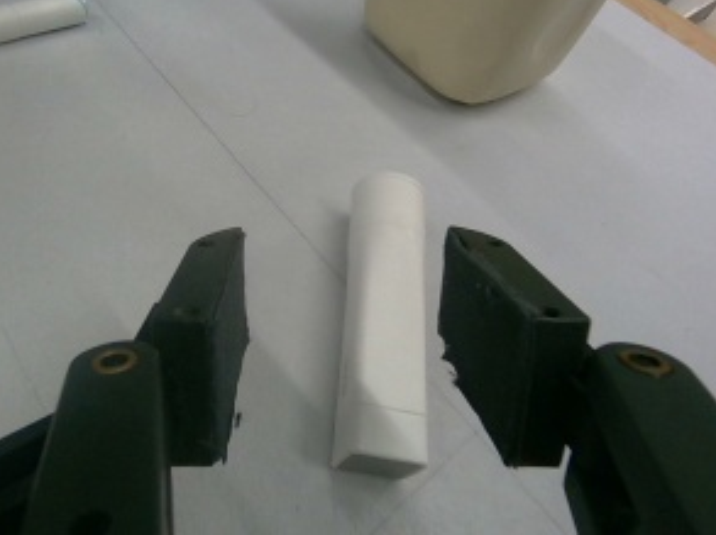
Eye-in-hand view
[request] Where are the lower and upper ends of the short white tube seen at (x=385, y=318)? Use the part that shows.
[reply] (x=378, y=475) and (x=391, y=172)
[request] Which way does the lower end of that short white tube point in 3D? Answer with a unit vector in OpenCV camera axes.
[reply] x=-0.07, y=0.84, z=-0.54
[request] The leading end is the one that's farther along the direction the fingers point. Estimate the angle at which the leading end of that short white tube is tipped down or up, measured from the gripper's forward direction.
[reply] Up by 37°
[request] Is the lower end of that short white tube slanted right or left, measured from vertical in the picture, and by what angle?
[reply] Left by 2°
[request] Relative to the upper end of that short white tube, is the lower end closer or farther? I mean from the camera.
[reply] Closer
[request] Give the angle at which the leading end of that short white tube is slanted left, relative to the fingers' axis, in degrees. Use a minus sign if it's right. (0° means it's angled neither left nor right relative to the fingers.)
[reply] -9
